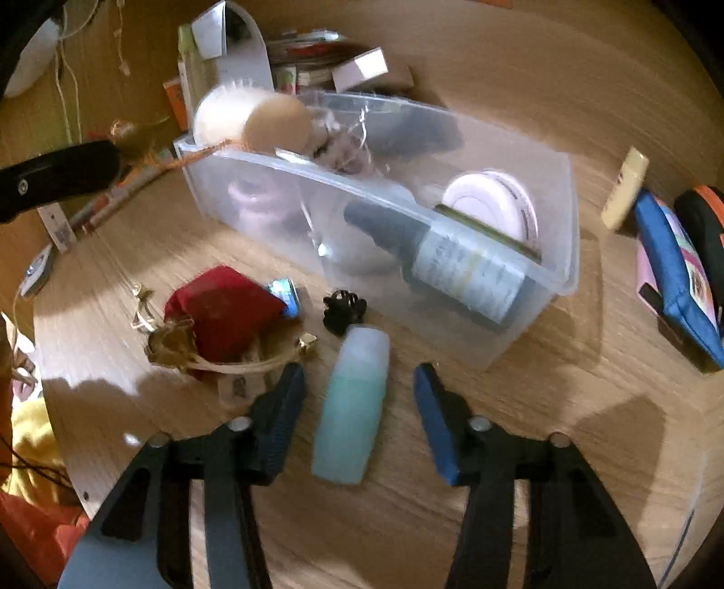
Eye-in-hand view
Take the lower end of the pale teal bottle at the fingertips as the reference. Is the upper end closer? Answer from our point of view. no
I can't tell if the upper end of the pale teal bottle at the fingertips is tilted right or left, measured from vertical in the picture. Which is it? right
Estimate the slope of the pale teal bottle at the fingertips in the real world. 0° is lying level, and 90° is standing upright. 6°
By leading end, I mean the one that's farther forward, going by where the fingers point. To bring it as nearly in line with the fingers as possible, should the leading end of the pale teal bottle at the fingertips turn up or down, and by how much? turn it down by 43°
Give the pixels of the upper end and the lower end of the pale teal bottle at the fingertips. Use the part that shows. (370, 327) and (334, 482)
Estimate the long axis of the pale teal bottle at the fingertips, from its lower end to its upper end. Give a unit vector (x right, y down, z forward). (0.20, -0.82, 0.54)
